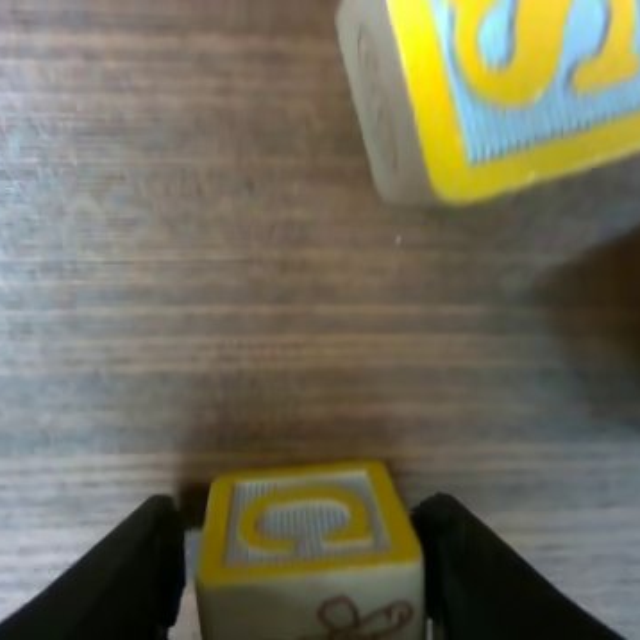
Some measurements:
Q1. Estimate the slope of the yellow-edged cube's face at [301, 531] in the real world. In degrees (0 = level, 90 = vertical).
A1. 86°.

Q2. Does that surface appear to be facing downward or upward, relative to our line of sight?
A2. Upward.

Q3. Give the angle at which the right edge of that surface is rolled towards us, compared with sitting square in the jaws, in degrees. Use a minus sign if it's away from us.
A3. 3

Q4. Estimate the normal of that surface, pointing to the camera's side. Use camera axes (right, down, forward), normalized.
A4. (-0.04, -0.96, -0.28)

